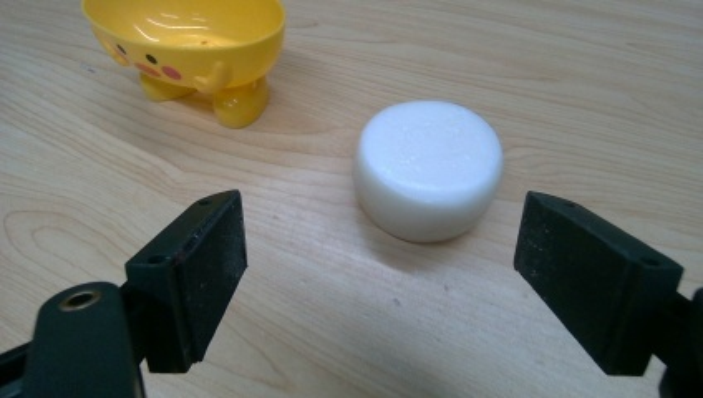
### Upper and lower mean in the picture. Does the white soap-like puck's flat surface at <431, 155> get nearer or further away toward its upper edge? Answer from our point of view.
further away

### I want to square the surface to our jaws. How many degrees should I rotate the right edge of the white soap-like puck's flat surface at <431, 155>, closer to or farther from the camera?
turn it 1 degree farther from the camera

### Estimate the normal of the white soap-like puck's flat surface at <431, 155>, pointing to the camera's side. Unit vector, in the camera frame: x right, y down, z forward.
x=-0.02, y=-0.54, z=-0.84

